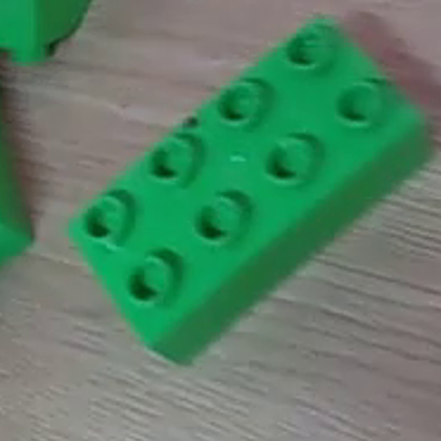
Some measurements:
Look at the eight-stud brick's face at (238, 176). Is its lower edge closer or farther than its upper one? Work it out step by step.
Normal (right, down, forward): [-0.30, -0.32, -0.90]
Result: closer

